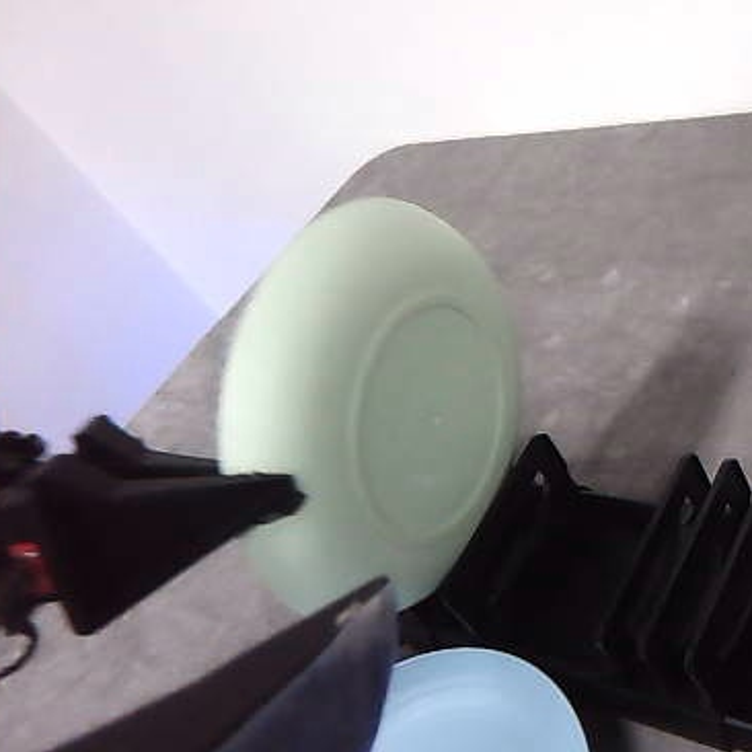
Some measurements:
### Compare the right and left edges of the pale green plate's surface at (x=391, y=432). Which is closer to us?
Left

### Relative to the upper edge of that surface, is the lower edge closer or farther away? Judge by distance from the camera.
Farther away

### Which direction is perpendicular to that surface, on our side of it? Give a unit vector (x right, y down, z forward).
[0.67, 0.13, -0.73]

